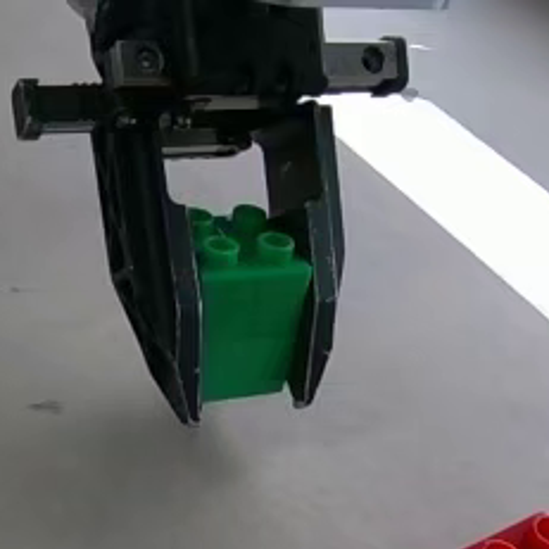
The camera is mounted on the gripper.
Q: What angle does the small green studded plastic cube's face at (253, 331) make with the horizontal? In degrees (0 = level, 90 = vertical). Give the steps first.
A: Normal (right, down, forward): x=0.28, y=0.37, z=-0.88
Up: x=0.17, y=-0.82, z=-0.55
Result: 76 degrees
